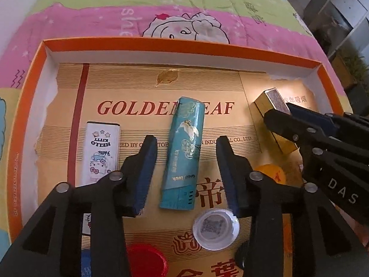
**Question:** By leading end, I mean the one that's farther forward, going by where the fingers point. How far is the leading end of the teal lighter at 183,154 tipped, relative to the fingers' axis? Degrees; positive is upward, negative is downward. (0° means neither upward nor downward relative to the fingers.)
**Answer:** 40

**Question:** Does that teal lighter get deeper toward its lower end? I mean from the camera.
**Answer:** no

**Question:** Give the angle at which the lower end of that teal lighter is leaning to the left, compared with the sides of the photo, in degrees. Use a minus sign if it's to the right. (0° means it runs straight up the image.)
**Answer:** 6

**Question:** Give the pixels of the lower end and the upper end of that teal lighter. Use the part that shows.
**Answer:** 177,210 and 189,97

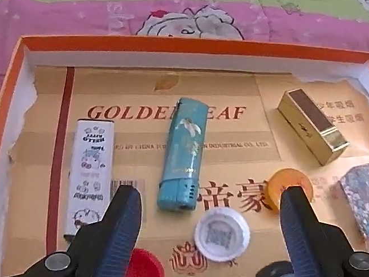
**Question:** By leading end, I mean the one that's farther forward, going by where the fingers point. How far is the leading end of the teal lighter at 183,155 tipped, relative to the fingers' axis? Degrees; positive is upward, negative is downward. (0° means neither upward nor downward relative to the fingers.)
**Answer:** 31

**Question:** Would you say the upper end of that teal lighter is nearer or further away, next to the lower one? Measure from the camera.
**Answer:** further away

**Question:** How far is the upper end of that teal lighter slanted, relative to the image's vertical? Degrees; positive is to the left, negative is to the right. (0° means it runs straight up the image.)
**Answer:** -10

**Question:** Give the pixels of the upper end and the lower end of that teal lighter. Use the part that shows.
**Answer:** 193,99 and 173,211

